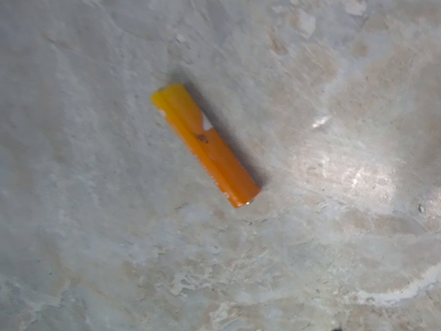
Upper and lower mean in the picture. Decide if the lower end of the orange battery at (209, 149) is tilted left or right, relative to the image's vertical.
Right.
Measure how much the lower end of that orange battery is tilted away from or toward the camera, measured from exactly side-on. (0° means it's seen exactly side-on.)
Toward the camera by 2 deg.
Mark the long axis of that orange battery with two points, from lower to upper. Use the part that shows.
(250, 201) and (162, 88)
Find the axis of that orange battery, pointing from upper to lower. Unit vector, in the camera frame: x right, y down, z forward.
x=0.57, y=0.82, z=0.00
